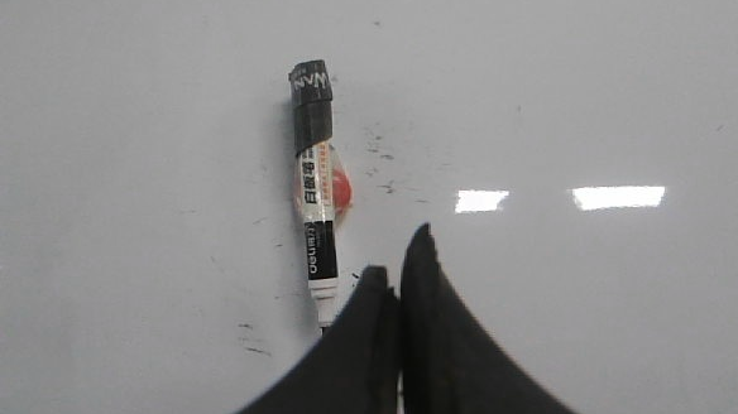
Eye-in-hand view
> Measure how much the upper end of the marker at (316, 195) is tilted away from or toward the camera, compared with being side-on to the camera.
Away by 3°.
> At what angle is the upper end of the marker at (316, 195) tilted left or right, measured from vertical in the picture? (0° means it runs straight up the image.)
Left by 4°.
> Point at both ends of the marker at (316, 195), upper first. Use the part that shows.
(307, 61) and (325, 331)
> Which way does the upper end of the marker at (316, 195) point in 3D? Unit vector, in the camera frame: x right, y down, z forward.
(-0.08, -1.00, 0.03)
